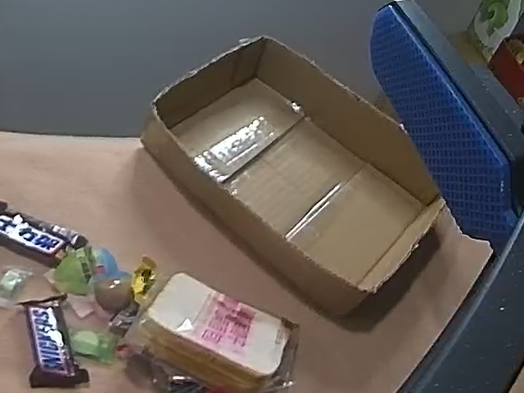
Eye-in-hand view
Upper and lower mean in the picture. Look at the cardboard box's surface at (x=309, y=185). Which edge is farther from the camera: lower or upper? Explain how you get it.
Normal (right, down, forward): (0.27, -0.50, -0.82)
Result: the upper edge
